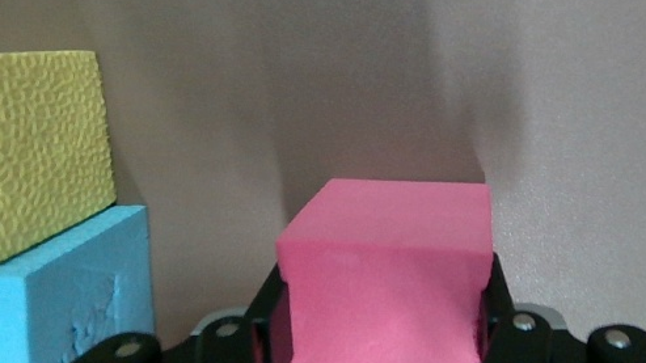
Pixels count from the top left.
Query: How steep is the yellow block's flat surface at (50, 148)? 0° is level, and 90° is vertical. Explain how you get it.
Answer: Normal (right, down, forward): [0.97, -0.06, -0.23]
Up: [-0.21, 0.26, -0.94]
Result: 90 degrees.
